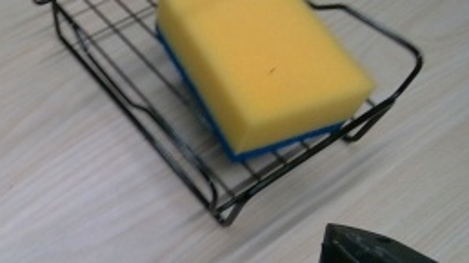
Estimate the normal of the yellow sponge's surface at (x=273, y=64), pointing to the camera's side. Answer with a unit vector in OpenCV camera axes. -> x=0.26, y=-0.56, z=-0.79
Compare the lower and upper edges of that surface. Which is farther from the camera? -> The upper edge
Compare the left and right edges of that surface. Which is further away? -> The right edge
